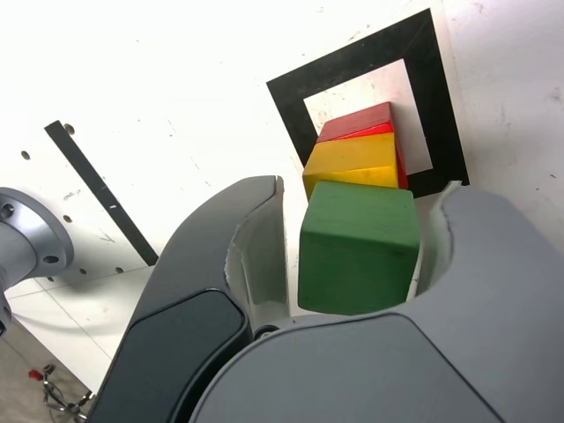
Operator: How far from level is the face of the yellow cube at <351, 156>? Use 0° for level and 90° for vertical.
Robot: 89 degrees.
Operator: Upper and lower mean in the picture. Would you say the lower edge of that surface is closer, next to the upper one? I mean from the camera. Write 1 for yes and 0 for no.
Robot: 1
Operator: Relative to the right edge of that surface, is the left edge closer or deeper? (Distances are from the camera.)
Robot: Deeper.
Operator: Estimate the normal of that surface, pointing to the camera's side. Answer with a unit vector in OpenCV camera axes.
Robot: x=-0.24, y=-0.84, z=-0.49
